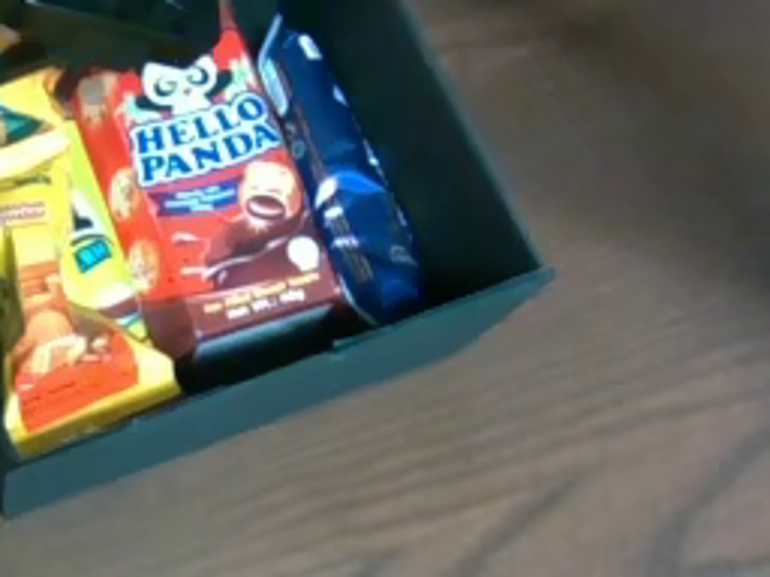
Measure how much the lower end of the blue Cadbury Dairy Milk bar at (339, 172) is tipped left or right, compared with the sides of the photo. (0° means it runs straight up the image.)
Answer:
Right by 24 deg
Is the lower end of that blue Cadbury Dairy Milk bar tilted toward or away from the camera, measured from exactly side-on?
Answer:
Toward the camera
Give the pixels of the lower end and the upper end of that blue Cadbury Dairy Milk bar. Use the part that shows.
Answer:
(402, 316) and (272, 22)
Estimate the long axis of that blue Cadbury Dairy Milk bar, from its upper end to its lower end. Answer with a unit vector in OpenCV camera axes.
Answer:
x=0.40, y=0.89, z=-0.24
